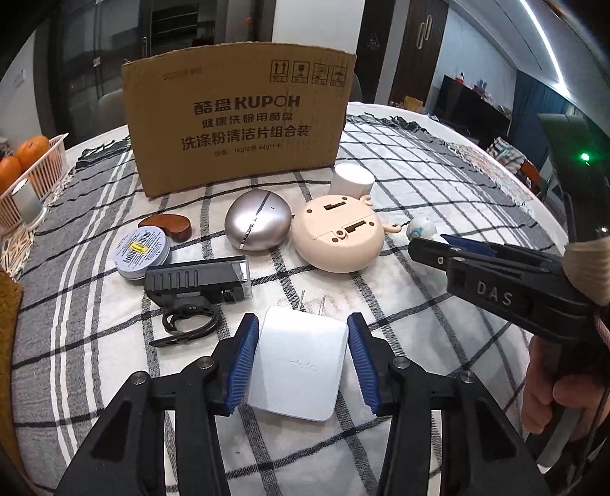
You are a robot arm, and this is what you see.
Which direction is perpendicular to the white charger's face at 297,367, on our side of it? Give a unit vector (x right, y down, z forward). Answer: [0.03, -0.58, -0.81]
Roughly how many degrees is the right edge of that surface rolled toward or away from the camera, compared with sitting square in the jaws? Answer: away by 1°
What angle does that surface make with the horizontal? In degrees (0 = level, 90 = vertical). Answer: 8°
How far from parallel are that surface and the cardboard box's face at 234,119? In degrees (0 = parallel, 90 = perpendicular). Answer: 87°
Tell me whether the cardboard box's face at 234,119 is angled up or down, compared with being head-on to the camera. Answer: down
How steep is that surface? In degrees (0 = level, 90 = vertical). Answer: 89°
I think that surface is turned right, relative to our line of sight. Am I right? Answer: yep
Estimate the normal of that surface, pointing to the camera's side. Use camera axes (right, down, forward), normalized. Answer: [0.38, 0.72, -0.58]
